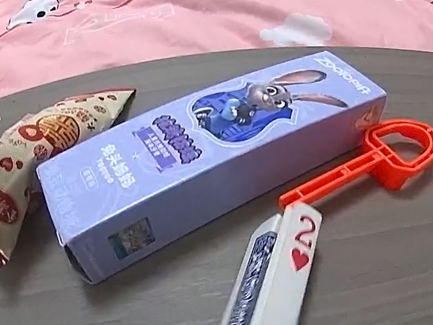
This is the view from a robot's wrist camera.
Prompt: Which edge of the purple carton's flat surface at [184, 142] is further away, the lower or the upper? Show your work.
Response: Normal (right, down, forward): (-0.04, -0.68, -0.73)
Result: The upper edge.

